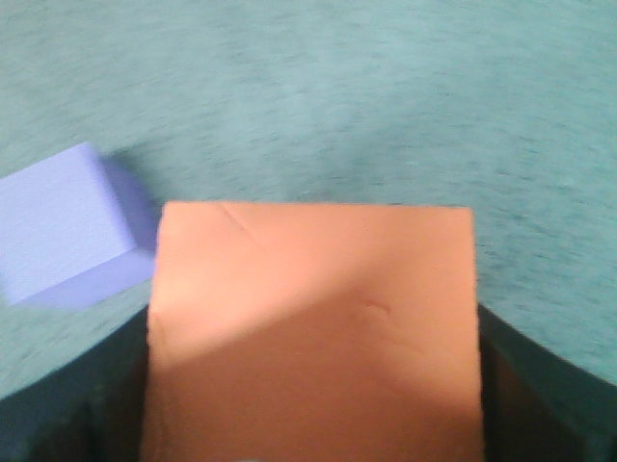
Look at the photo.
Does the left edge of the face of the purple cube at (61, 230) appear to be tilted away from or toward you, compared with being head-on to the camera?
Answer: away
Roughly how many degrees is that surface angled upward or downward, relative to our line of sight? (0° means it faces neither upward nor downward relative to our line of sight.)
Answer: up by 13 degrees
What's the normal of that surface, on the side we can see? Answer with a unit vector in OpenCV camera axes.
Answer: [-0.08, -0.18, -0.98]
